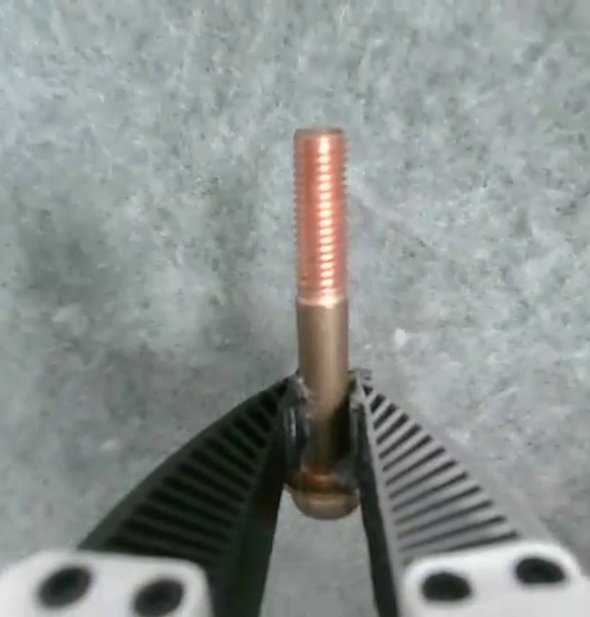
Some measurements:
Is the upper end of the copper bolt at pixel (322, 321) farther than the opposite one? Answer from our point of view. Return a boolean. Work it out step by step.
Ends: upper (321, 129); lower (324, 517)
Axis, lower to upper (right, down, forward): x=-0.02, y=-0.95, z=-0.30
Result: False

